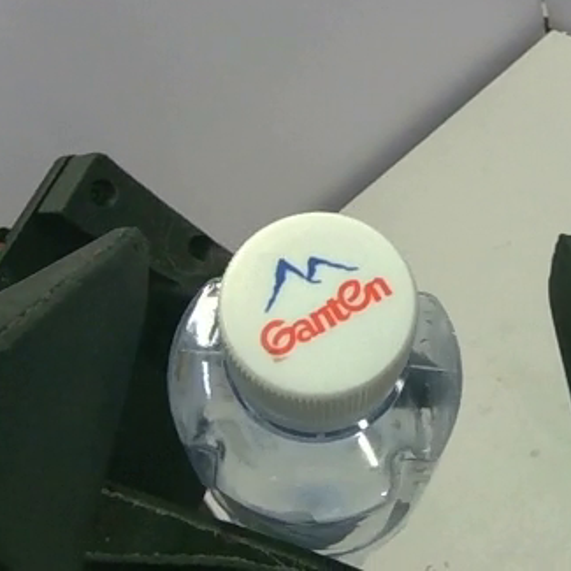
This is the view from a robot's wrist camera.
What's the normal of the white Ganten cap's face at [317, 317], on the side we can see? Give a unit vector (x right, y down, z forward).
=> x=-0.05, y=-0.32, z=-0.95
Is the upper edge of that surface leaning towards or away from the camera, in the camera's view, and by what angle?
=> 16° away from the camera
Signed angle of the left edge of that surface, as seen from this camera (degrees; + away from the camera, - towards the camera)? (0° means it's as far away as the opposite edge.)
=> 1
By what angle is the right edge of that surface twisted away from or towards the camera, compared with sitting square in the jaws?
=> 2° away from the camera
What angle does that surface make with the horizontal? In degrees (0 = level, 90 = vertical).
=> 25°
